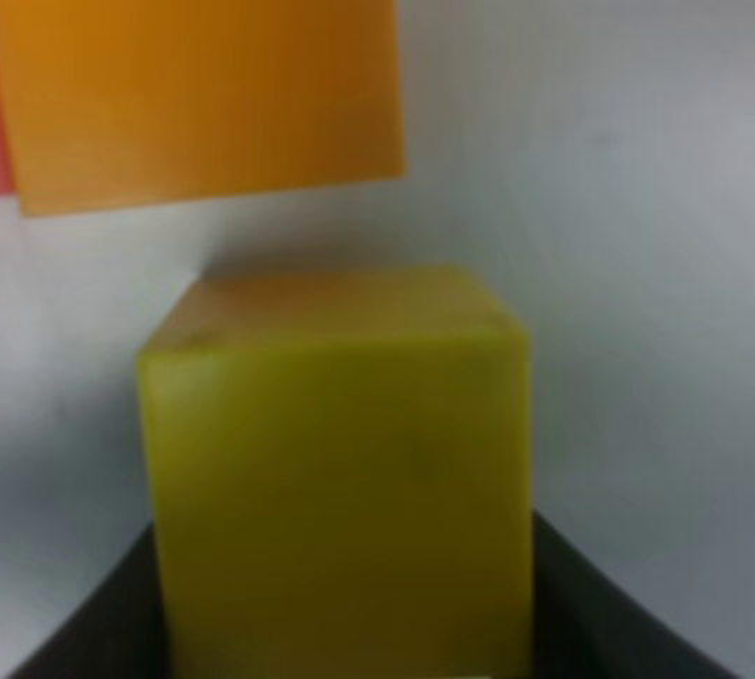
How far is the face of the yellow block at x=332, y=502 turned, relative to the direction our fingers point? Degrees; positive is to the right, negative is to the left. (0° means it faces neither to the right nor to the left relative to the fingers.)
-2

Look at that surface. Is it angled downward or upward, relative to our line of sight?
Downward

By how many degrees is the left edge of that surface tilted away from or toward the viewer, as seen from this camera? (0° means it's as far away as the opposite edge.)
1 degree toward the viewer

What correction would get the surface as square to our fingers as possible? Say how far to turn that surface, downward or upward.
Turn it 10 degrees downward

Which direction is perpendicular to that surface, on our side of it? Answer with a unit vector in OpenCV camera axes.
(0.07, 0.21, -0.97)

